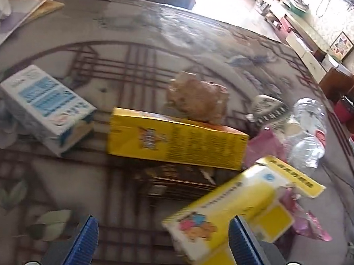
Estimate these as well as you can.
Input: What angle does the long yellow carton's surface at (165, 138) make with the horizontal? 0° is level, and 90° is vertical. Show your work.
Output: Normal (right, down, forward): (0.22, 0.13, -0.97)
Up: (0.30, -0.63, -0.72)
Result: 47 deg.
